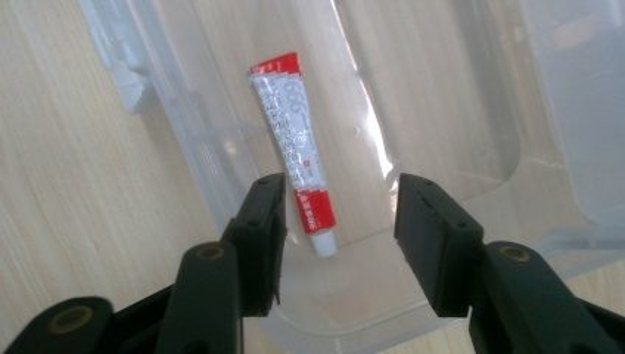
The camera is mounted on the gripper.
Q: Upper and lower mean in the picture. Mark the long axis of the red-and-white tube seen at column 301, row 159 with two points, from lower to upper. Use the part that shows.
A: column 330, row 256 and column 270, row 59
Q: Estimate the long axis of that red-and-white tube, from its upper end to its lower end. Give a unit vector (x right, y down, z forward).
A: (0.29, 0.96, 0.05)
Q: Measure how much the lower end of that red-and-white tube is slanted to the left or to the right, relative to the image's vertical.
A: 17 deg to the right
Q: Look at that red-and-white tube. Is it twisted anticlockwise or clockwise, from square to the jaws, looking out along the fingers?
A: Anticlockwise
